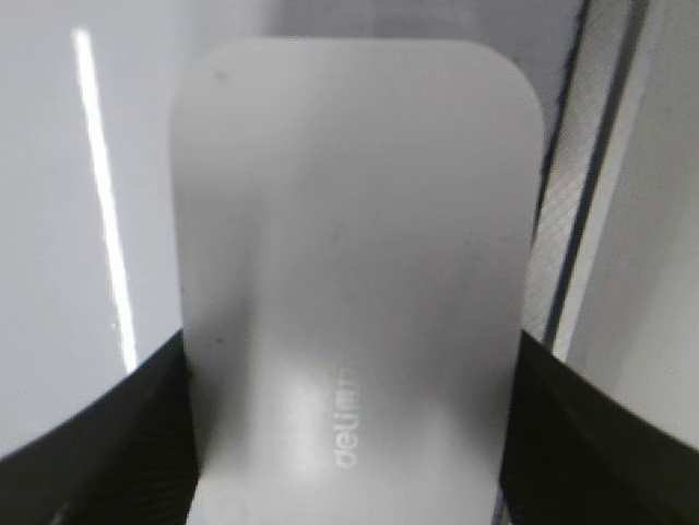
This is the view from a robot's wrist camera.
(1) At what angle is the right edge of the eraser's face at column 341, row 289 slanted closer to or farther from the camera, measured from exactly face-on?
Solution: closer by 4°
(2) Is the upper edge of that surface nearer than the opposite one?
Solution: yep
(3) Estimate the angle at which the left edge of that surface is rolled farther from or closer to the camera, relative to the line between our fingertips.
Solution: farther by 4°
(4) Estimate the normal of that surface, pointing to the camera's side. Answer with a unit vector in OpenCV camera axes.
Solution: [-0.05, 0.28, -0.96]
